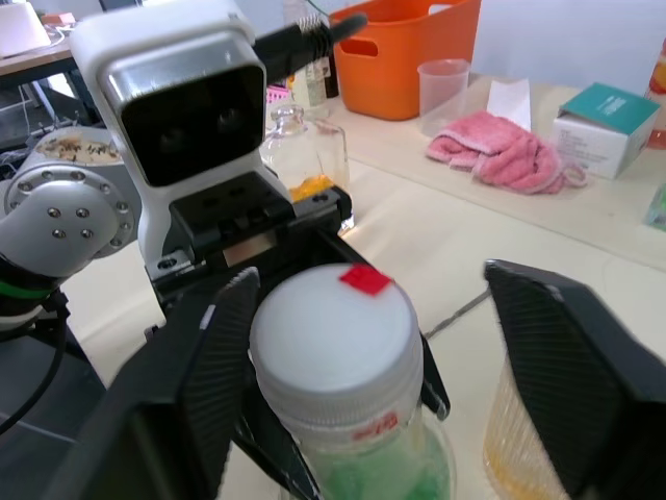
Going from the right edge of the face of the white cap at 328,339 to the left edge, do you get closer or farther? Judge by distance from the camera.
farther
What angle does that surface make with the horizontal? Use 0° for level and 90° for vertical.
12°
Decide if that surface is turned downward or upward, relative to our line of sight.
up
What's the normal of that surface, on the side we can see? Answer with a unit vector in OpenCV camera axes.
[-0.31, -0.71, -0.63]
